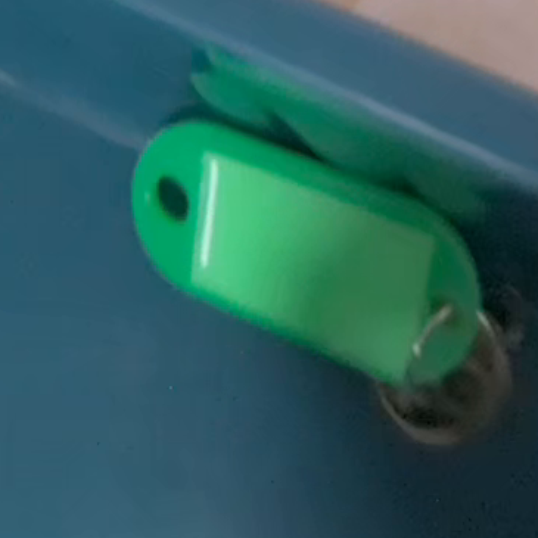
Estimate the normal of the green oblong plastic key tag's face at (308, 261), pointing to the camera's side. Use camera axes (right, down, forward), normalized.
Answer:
[-0.40, 0.34, -0.85]
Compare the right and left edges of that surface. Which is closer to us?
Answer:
Right.
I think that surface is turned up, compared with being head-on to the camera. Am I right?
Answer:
No.
